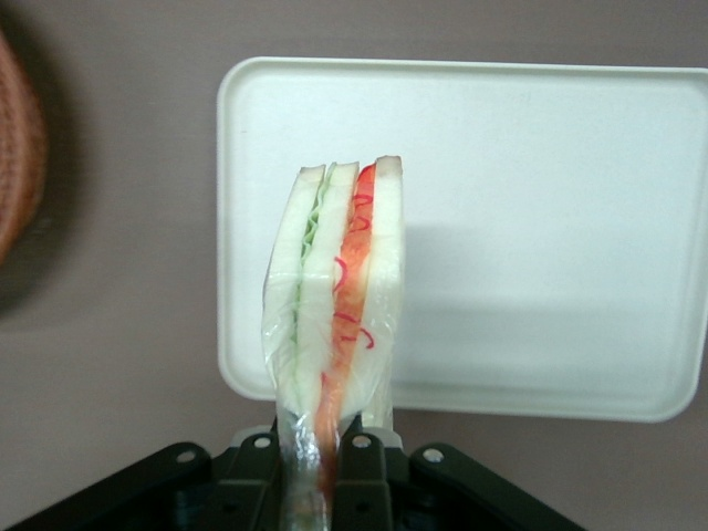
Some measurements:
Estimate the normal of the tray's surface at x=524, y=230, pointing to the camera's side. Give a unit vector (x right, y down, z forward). [-0.06, 0.13, -0.99]
